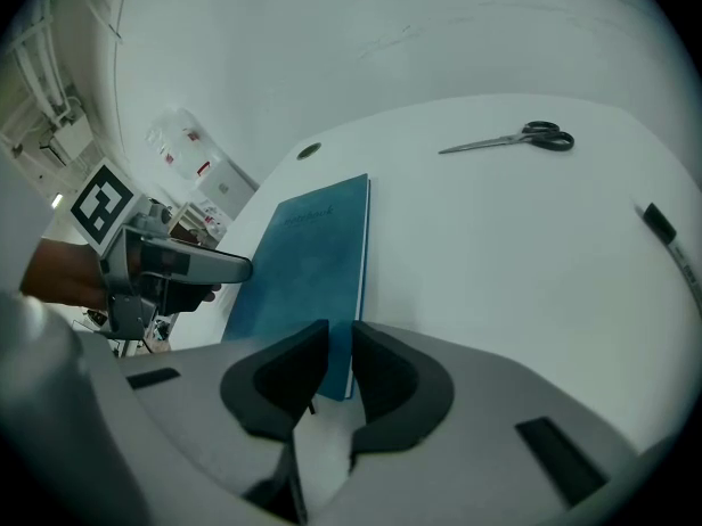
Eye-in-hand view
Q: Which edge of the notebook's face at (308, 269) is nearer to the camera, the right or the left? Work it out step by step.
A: Normal (right, down, forward): [-0.35, -0.50, -0.79]
Result: Right.
